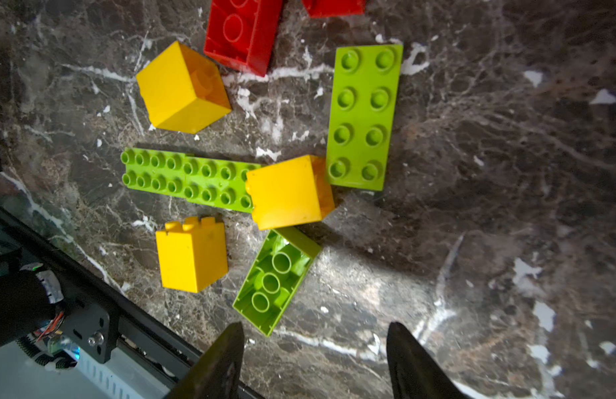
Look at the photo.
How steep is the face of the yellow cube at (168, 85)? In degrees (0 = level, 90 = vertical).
0 degrees
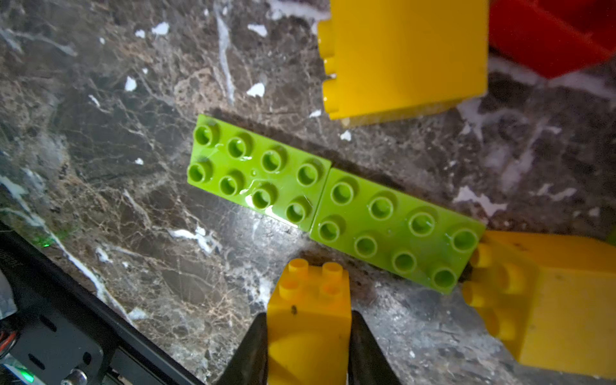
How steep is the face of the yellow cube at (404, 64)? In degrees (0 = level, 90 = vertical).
1 degree
